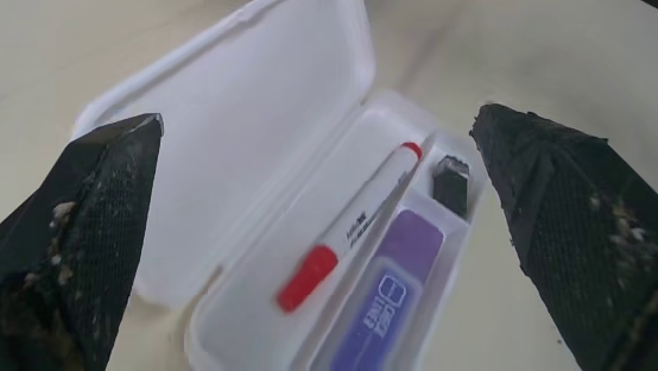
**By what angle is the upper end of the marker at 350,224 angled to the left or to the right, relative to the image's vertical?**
to the right by 38°

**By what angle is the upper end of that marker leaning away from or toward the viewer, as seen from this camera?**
away from the viewer by 40°

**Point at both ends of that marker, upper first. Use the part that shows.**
414,142 and 283,309

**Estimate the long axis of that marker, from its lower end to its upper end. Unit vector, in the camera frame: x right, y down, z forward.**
x=0.52, y=-0.56, z=0.64

